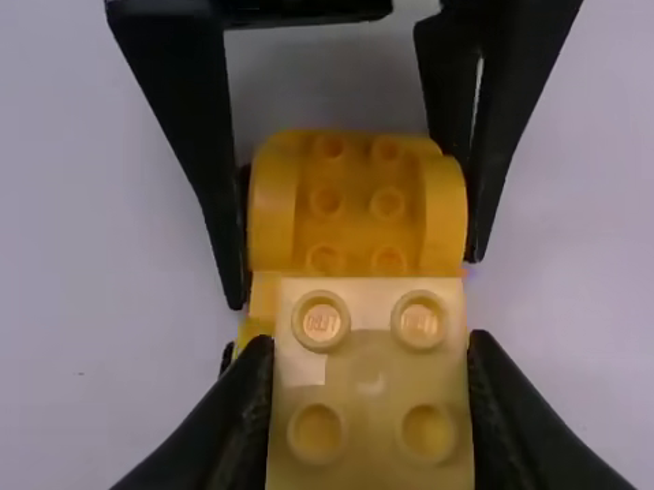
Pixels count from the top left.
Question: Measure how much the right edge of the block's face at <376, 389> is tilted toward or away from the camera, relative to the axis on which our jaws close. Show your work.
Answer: Normal (right, down, forward): (-0.05, -0.31, -0.95)
Line between the fingertips: (1.00, 0.00, -0.09)
Result: away by 2 degrees

